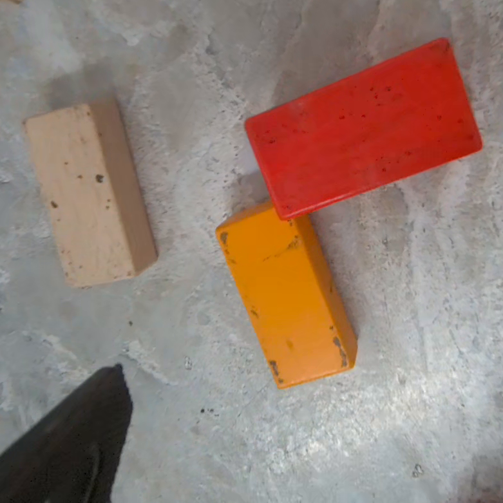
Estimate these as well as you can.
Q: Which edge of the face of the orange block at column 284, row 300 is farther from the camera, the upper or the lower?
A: lower
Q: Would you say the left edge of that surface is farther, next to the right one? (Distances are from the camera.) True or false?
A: true
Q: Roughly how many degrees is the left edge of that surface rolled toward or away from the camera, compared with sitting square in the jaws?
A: away by 10 degrees
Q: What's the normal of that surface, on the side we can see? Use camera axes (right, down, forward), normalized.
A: [-0.34, 0.36, -0.87]
